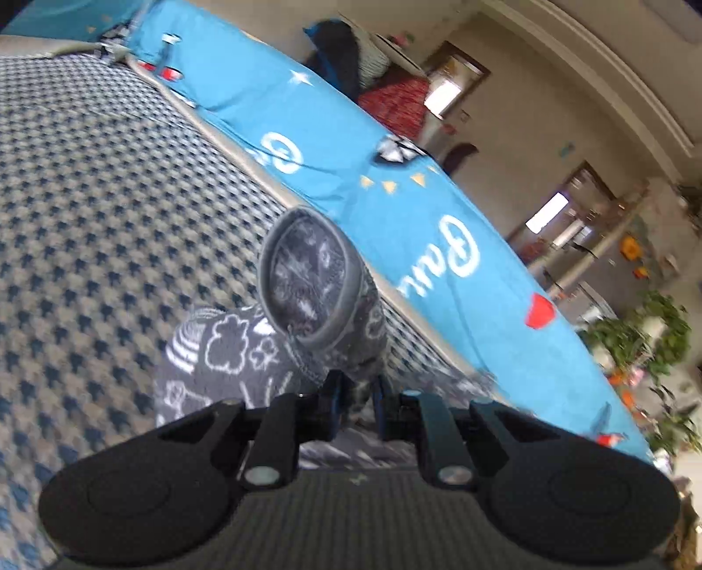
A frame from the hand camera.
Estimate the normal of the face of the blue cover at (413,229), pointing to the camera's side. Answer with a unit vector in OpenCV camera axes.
(-0.13, 0.14, -0.98)
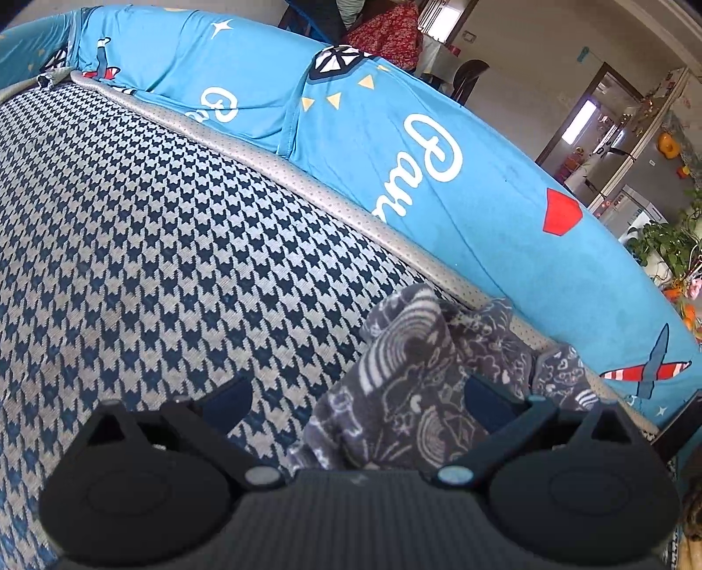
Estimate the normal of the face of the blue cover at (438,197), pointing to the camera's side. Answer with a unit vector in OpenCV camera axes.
(-0.24, 0.32, -0.92)
